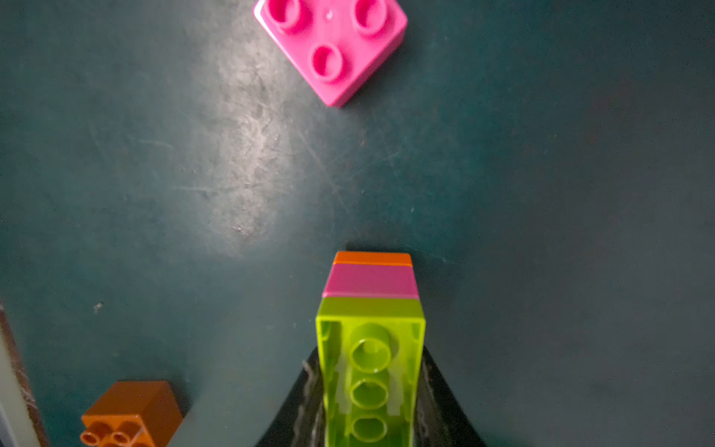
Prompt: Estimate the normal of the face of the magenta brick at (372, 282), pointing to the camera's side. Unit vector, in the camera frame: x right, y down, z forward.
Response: (0.02, -0.93, -0.38)

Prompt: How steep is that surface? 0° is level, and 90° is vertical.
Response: 89°

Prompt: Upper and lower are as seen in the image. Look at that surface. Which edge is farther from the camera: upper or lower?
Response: Upper

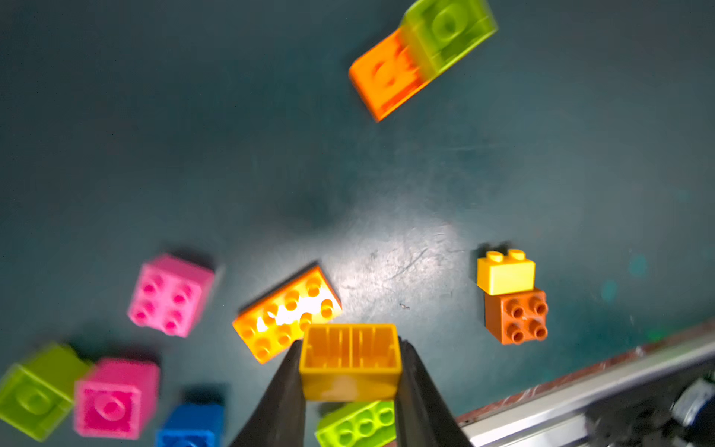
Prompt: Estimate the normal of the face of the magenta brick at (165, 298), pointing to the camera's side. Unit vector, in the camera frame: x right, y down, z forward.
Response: (0.09, 0.13, -0.99)

